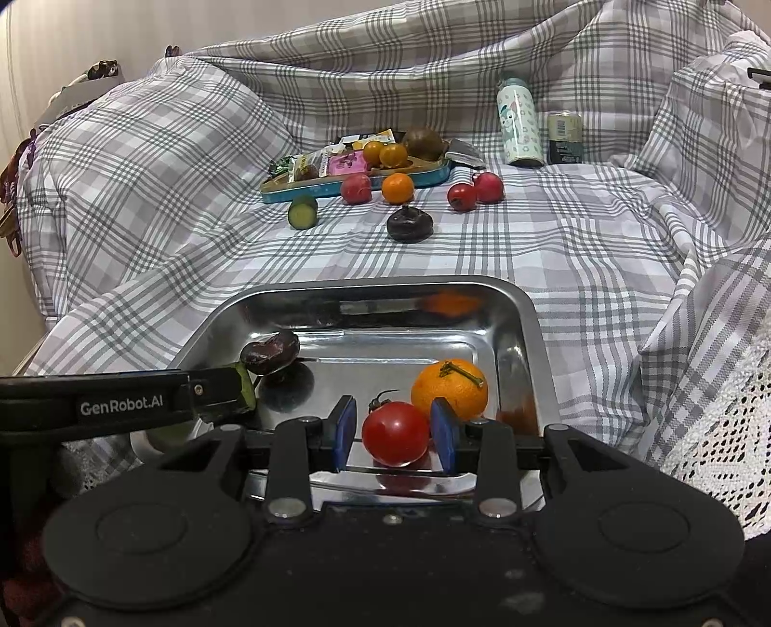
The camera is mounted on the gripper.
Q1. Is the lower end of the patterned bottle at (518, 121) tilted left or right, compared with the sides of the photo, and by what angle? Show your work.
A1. Ends: lower (525, 168); upper (509, 75)
Result: right by 10 deg

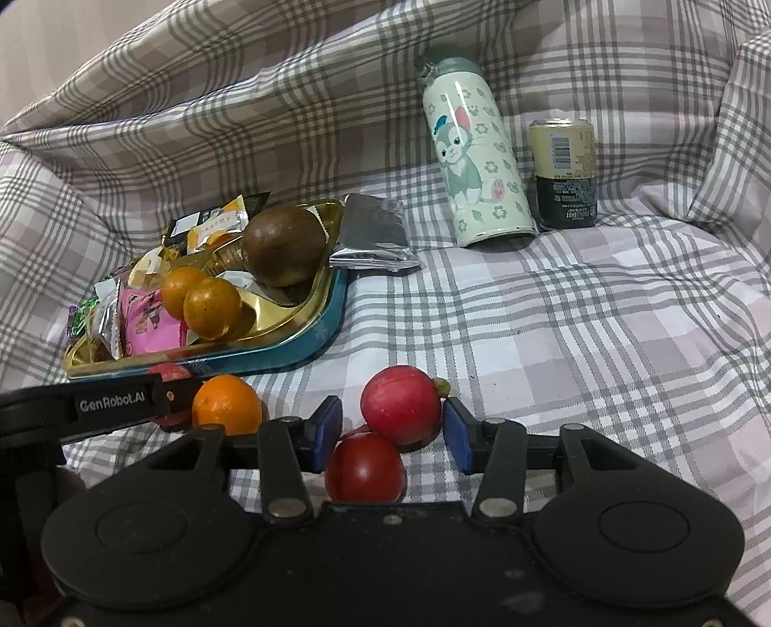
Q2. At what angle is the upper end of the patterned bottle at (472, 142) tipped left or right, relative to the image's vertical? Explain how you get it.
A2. Ends: upper (438, 46); lower (499, 242)
Result: left by 17 deg

